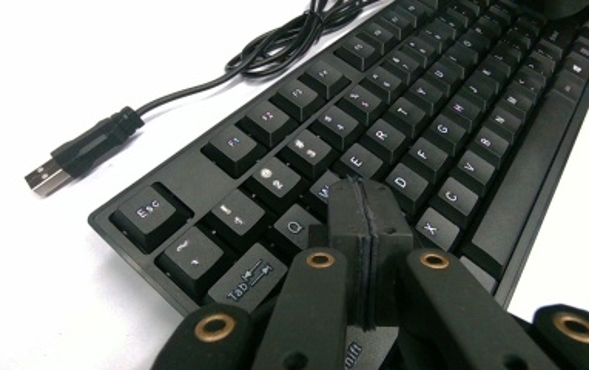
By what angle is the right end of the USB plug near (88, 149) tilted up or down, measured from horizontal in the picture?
36 deg up

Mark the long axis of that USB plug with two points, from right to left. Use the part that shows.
(137, 114) and (32, 189)

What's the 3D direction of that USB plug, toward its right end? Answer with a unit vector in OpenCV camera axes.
[0.64, -0.68, 0.34]

